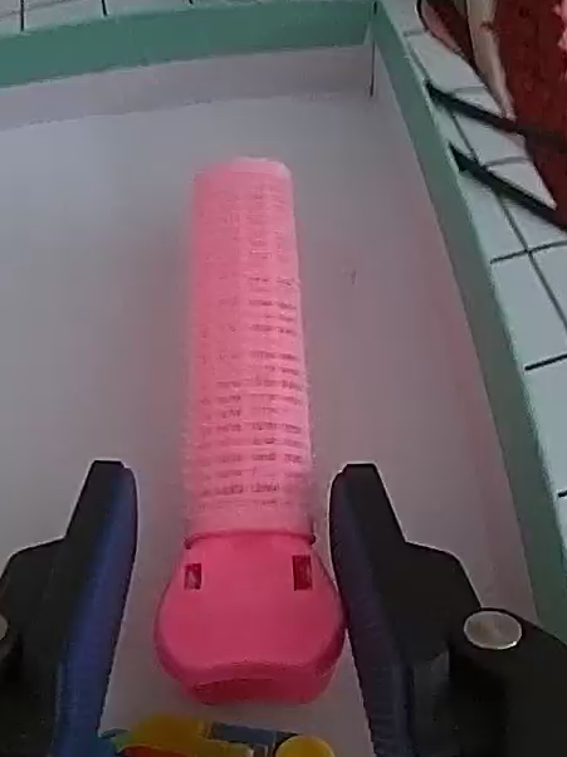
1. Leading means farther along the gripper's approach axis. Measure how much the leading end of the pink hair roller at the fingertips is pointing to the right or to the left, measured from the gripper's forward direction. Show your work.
Ends: upper (244,158); lower (251,704)
Axis, lower to upper (right, down, forward): [-0.04, -0.85, 0.53]
Fingers: [-0.07, -0.37, 0.92]
Result: 0°.
